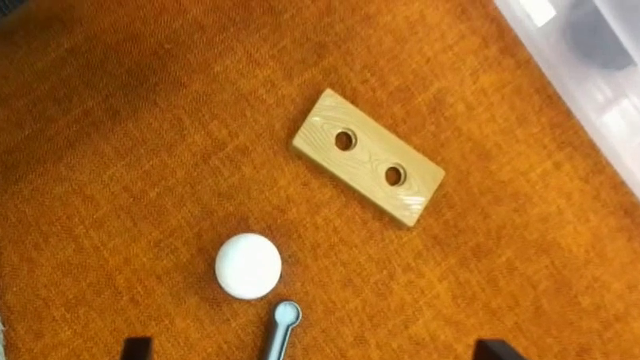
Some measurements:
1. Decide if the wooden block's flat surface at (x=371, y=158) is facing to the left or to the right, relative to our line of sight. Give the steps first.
Normal (right, down, forward): [0.30, -0.18, -0.93]
Result: right
